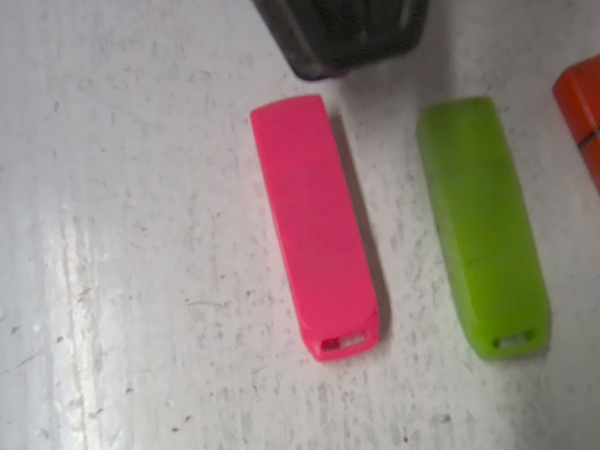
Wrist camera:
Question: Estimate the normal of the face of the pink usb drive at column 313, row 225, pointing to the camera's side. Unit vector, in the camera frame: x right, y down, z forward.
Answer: (0.00, -0.39, -0.92)

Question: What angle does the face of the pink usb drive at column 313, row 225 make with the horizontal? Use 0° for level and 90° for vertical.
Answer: 2 deg

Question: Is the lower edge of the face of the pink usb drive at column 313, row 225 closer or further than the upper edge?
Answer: closer

